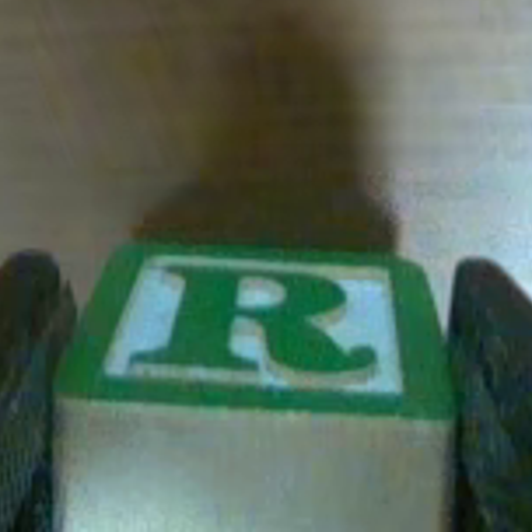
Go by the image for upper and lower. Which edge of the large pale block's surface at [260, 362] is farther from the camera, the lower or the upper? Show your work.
Normal (right, down, forward): [0.07, -0.89, -0.44]
Result: Upper
